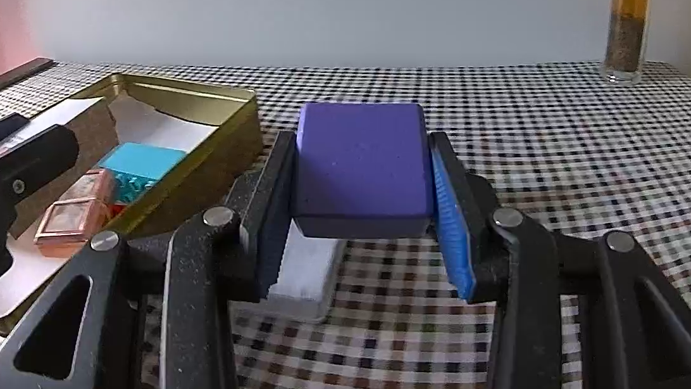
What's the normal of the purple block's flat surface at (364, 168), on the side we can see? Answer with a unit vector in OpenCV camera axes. [-0.07, -0.36, -0.93]
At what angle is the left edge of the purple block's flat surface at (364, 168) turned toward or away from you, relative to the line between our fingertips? 3° away from me
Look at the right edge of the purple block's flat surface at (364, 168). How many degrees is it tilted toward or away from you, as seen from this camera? 2° toward me
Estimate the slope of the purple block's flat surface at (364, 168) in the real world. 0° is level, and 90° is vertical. 30°
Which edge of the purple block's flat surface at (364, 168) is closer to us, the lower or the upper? the lower edge
